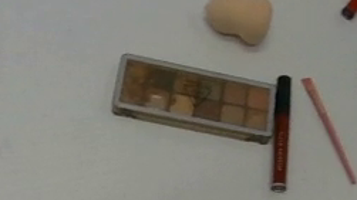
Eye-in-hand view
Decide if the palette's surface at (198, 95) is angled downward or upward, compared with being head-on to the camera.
Upward.

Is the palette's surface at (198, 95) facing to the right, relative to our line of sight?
Yep.

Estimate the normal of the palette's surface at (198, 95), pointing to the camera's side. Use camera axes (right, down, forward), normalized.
x=0.15, y=-0.50, z=-0.85

